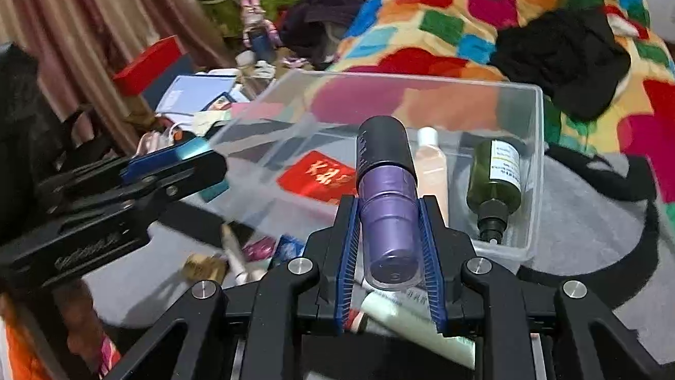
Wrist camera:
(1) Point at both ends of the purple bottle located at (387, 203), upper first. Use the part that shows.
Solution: (378, 116) and (395, 290)
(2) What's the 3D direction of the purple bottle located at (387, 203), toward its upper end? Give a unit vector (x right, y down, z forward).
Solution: [0.02, -0.82, 0.57]
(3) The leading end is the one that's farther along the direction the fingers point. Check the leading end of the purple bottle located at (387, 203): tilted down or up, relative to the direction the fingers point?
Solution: Up
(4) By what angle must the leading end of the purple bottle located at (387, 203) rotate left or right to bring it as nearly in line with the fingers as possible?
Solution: Turn it 5 degrees right
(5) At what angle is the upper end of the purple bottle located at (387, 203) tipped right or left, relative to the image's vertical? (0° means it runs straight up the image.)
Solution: 6 degrees left
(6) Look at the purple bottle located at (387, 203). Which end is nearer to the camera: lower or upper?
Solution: The lower end
